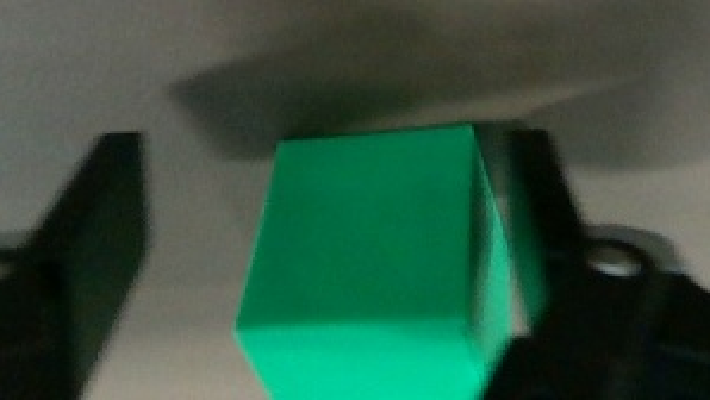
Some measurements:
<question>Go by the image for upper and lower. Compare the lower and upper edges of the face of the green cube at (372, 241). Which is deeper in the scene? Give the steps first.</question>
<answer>Normal (right, down, forward): (-0.23, -0.59, -0.78)
Result: Upper</answer>
